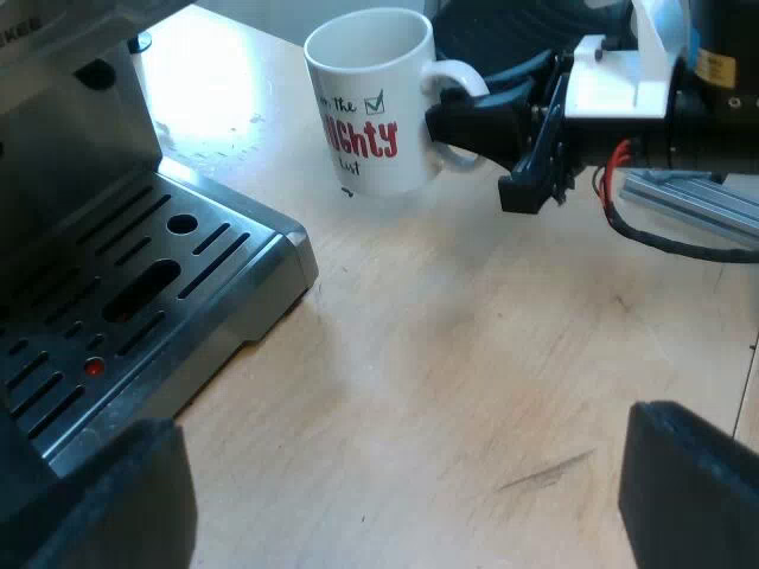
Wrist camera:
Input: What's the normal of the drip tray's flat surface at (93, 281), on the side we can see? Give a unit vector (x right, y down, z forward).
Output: (0.07, -0.67, -0.73)
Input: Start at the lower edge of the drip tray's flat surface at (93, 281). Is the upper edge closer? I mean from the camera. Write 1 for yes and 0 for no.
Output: 0
